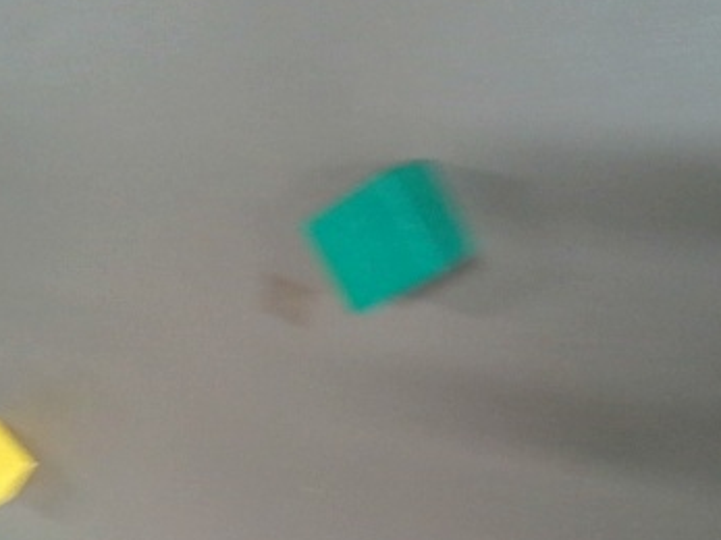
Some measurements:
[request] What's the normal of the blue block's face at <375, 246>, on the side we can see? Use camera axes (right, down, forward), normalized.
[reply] (-0.42, 0.23, -0.88)
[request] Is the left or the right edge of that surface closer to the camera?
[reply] right
